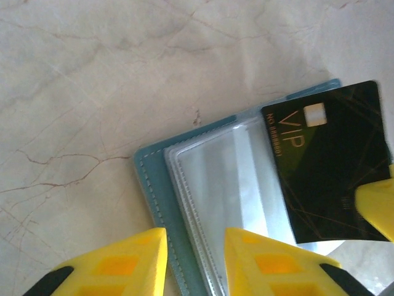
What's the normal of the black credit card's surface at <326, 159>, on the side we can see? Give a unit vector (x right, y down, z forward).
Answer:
x=-0.40, y=0.20, z=-0.90
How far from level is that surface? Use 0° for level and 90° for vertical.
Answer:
54°.
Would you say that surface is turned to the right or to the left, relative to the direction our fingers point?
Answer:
To the left.
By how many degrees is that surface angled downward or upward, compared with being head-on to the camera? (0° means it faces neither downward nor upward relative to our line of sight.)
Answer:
Downward by 14°.
